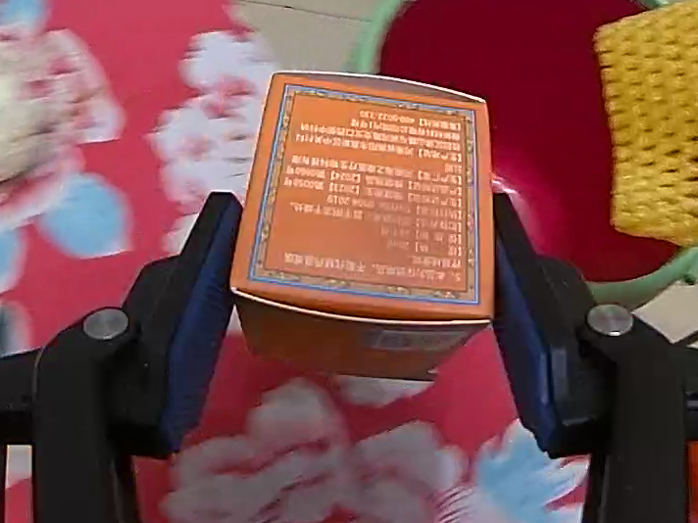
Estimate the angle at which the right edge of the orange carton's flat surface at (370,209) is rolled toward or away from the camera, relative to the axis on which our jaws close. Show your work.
Normal (right, down, forward): [0.12, -0.32, -0.94]
Line between the fingertips: [1.00, 0.01, -0.02]
Result: 8 degrees away
